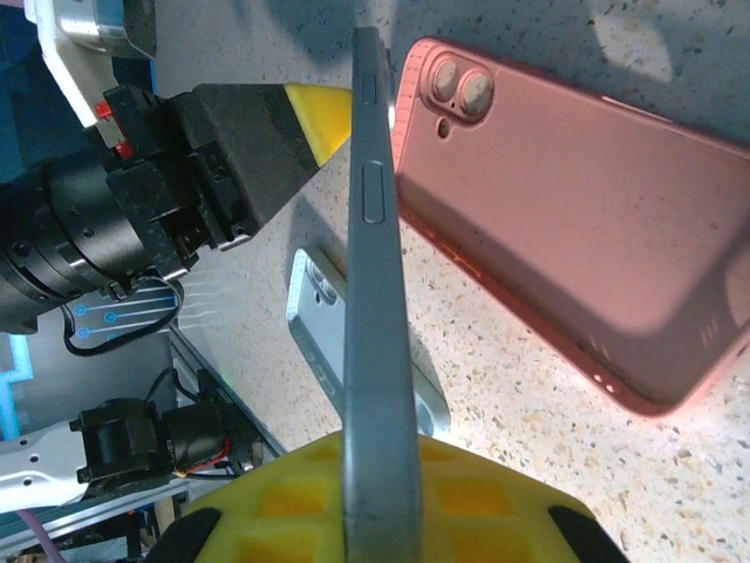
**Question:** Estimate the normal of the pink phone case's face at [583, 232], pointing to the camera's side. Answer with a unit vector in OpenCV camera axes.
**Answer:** x=-0.82, y=0.12, z=-0.56

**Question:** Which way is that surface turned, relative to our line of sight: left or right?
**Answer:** left

